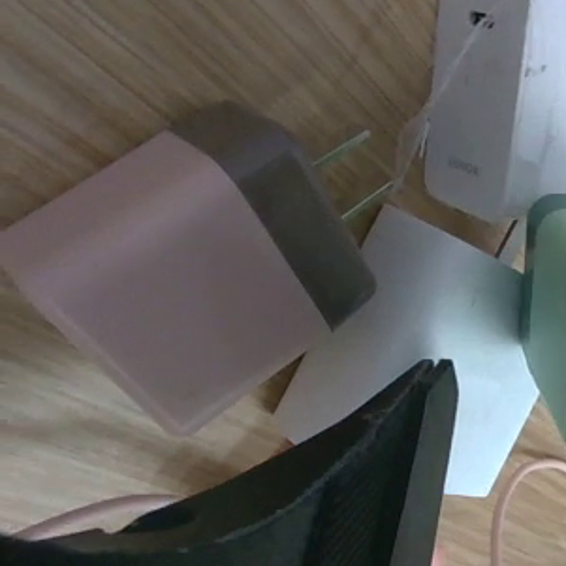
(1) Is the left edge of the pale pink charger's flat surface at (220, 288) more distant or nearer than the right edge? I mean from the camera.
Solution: nearer
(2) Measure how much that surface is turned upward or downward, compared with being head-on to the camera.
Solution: downward by 24°
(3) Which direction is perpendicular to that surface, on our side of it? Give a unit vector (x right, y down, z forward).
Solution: x=0.41, y=0.37, z=-0.83
